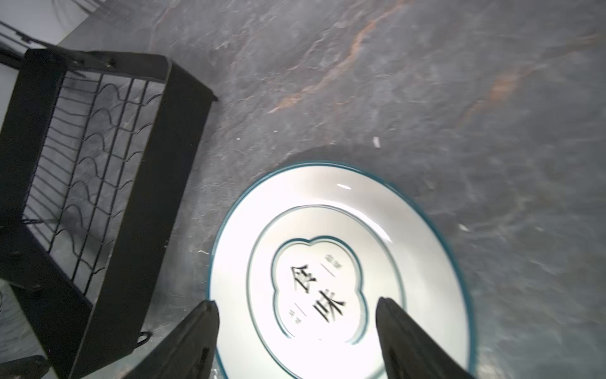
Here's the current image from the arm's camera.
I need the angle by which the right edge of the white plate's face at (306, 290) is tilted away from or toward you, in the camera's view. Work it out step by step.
Normal (right, down, forward): [-0.37, -0.13, -0.92]
Result: Toward me by 21 degrees
